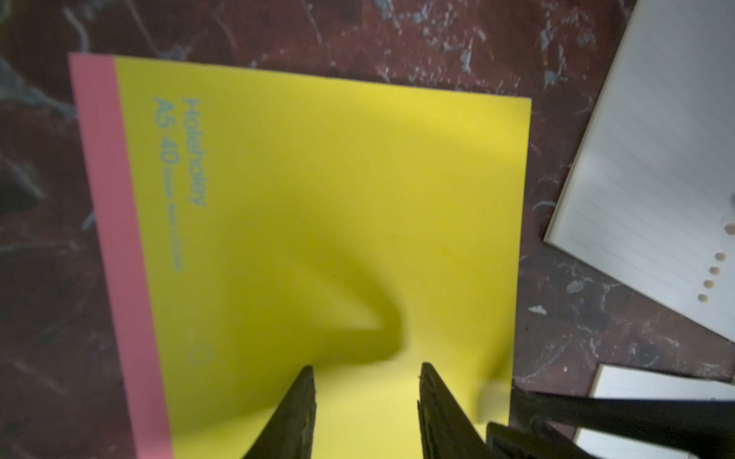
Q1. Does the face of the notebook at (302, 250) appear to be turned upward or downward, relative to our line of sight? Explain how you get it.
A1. Normal (right, down, forward): x=0.30, y=0.15, z=-0.94
Result: down

